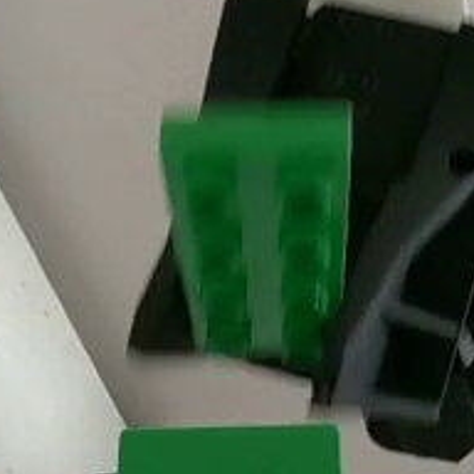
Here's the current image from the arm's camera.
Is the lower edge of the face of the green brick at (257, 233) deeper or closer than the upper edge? Deeper
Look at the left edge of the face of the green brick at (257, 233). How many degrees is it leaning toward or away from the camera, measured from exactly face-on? 5° away
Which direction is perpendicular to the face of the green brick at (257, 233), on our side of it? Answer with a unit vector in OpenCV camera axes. x=-0.08, y=0.74, z=-0.67
